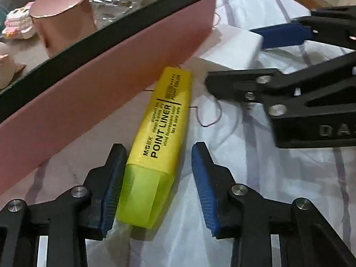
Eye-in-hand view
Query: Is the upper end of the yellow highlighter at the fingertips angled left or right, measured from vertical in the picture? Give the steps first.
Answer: Ends: upper (178, 68); lower (135, 225)
Result: Right
